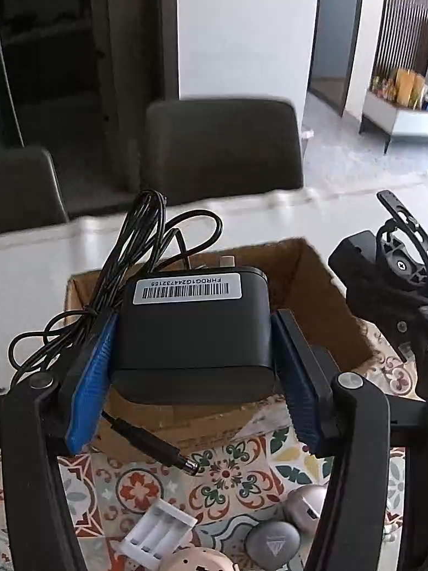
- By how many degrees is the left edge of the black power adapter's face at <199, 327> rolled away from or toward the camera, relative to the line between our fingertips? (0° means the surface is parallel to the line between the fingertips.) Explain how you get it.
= Normal (right, down, forward): [-0.05, -0.54, -0.84]
Line between the fingertips: [1.00, 0.00, 0.07]
Result: Away by 6 degrees.
